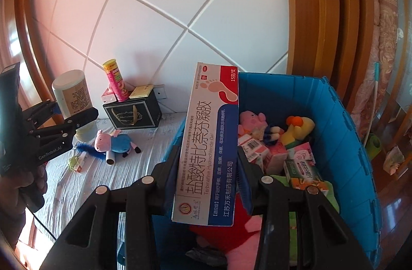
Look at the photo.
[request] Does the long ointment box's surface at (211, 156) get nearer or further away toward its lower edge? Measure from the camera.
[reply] nearer
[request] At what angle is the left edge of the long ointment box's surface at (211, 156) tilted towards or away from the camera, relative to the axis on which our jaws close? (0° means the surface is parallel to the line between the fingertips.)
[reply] 1 degree away
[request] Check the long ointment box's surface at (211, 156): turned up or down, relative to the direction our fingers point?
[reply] up
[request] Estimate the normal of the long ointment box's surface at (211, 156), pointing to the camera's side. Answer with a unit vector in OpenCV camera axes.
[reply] (-0.01, -0.35, -0.94)
